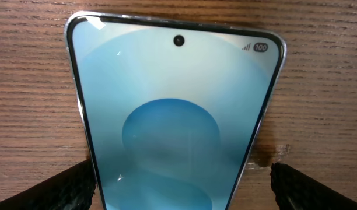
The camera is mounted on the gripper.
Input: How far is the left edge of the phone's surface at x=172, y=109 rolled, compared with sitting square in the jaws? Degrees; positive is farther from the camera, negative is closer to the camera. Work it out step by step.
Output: Normal (right, down, forward): x=-0.01, y=0.48, z=-0.88
Line between the fingertips: x=1.00, y=0.01, z=-0.04
Result: -2
